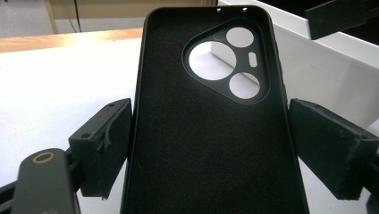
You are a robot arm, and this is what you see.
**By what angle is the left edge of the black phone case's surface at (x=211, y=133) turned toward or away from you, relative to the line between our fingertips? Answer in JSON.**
{"direction": "away", "degrees": 1}

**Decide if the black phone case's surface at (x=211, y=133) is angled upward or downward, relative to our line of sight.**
Up.

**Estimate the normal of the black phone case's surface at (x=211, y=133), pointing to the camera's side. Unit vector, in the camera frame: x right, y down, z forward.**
x=-0.02, y=-0.41, z=-0.91

